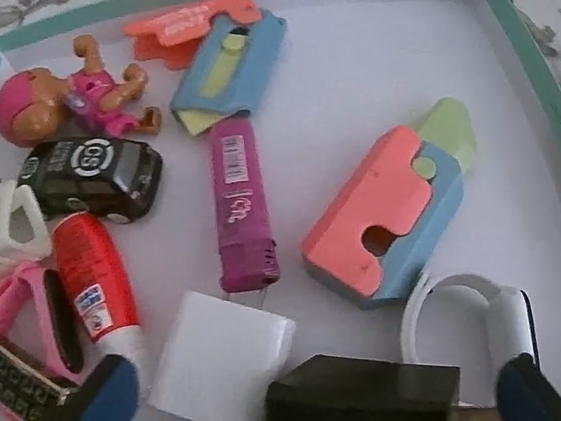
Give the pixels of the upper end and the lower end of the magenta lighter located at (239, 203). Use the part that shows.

(229, 116) and (251, 291)

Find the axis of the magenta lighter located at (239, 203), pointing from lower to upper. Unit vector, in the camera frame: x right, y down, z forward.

[-0.15, -0.79, 0.59]

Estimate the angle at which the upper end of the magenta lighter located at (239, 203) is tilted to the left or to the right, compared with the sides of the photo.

7° left

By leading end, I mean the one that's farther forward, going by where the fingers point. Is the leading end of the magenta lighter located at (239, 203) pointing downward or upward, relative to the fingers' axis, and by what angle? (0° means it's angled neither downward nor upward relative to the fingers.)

41° up

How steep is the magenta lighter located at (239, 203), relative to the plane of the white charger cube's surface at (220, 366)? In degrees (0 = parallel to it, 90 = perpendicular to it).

14°

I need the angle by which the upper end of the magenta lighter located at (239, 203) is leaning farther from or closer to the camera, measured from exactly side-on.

40° farther

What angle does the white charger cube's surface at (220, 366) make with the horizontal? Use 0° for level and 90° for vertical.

2°

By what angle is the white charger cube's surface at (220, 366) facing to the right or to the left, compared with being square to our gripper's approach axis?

2° right

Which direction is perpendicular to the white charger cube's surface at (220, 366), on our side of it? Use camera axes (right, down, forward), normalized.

[-0.03, -0.38, -0.92]

